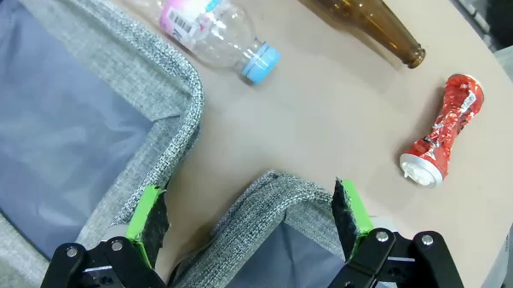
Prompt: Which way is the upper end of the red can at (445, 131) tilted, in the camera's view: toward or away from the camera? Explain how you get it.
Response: Ends: upper (471, 76); lower (415, 184)
Axis, lower to upper (right, down, forward): (0.65, -0.74, 0.15)
Result: away from the camera

